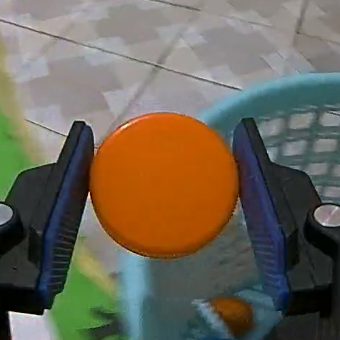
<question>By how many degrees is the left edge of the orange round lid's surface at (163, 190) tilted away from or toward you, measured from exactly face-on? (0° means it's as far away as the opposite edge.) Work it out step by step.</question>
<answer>Normal (right, down, forward): x=0.03, y=0.00, z=-1.00
Result: 1° toward</answer>
